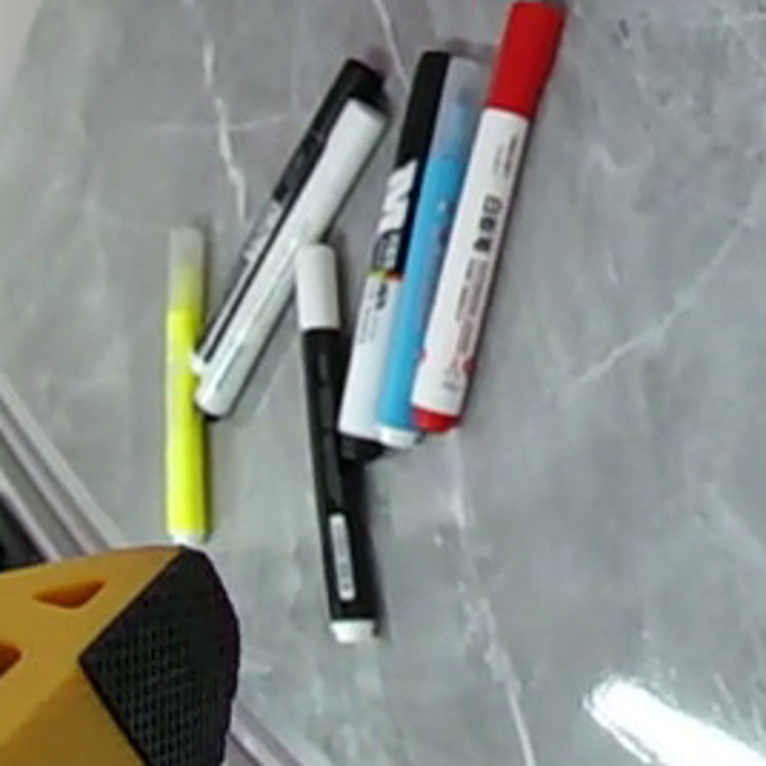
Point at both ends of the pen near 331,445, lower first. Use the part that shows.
360,641 and 311,244
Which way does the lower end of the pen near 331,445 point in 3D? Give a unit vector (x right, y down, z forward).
(0.10, 0.97, -0.21)
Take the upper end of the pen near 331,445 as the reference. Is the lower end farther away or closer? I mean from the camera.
Closer
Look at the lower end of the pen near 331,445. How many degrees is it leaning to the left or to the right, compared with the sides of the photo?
7 degrees right
